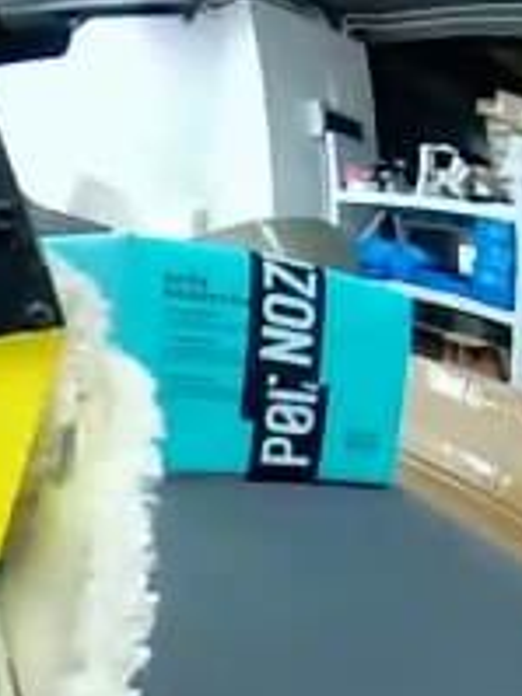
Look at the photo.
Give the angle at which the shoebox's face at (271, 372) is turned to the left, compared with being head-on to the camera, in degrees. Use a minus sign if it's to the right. -36
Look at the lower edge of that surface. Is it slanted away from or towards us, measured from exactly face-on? away
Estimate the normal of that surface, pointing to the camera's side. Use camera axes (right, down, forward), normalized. (0.57, 0.14, -0.81)
